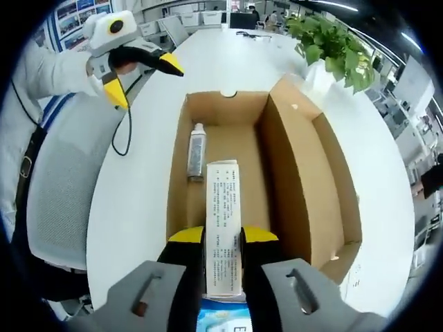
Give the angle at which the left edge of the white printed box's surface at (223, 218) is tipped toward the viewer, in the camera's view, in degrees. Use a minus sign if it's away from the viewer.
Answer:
2
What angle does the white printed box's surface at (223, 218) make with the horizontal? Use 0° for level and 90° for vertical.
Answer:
3°
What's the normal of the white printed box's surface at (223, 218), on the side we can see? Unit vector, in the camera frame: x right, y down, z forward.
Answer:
x=0.02, y=-0.42, z=-0.91
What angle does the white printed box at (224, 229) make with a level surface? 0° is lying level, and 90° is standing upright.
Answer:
3°
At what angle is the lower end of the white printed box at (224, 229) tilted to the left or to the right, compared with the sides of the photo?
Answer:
Left by 1°
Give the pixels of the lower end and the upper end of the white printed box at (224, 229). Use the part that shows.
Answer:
(223, 297) and (225, 160)
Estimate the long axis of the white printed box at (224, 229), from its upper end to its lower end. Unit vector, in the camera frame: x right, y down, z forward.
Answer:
x=-0.02, y=0.91, z=-0.41
